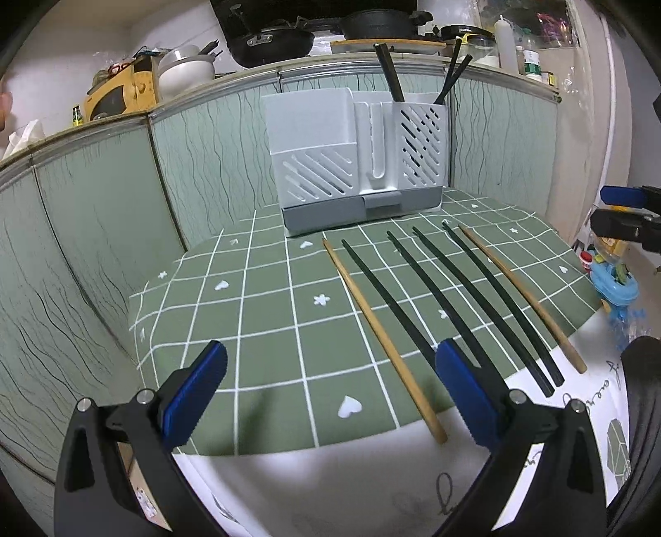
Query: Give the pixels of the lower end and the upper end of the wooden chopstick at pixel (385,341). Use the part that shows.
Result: (445,442) and (323,239)
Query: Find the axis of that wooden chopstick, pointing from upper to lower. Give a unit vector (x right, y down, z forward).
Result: x=0.31, y=0.55, z=-0.77
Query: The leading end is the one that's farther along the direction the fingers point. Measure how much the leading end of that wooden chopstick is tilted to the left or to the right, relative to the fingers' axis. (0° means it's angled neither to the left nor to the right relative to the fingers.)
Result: 19 degrees left
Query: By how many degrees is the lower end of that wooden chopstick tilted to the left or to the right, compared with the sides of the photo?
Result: 31 degrees right
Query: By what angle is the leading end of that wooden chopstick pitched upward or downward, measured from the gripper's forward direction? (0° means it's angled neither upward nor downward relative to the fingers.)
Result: 21 degrees up
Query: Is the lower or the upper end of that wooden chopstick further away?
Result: Upper
